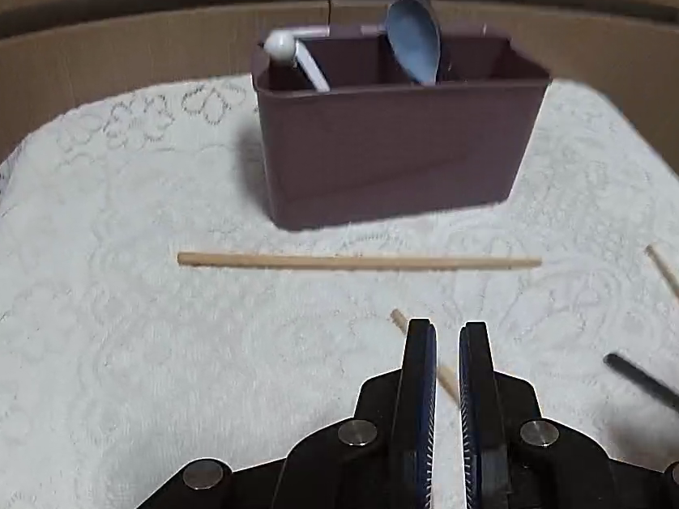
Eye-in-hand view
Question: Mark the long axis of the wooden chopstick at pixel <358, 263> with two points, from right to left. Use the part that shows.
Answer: <541, 262> and <176, 257>

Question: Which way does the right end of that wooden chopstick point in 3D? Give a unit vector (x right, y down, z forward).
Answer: x=1.00, y=0.01, z=0.03

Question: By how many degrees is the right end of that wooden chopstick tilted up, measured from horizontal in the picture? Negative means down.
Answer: -1

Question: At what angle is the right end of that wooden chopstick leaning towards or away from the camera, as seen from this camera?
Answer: 4° away

